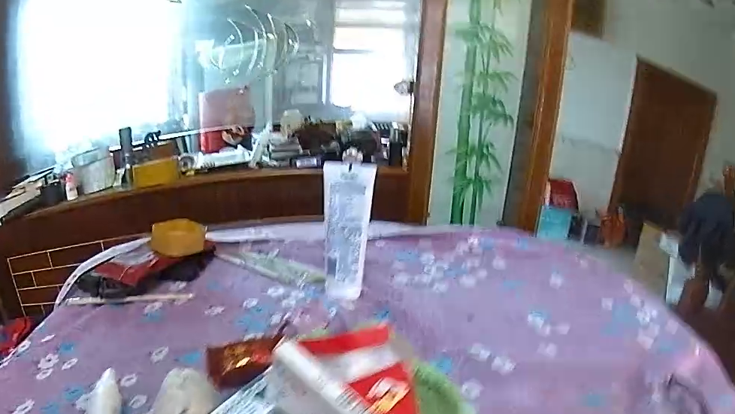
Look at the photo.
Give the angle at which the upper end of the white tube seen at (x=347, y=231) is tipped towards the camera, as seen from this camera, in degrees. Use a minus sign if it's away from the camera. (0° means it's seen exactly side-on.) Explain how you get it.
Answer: Ends: upper (x=353, y=162); lower (x=341, y=300)
Axis, lower to upper (right, down, forward): [0.09, -0.99, -0.12]
Result: 10
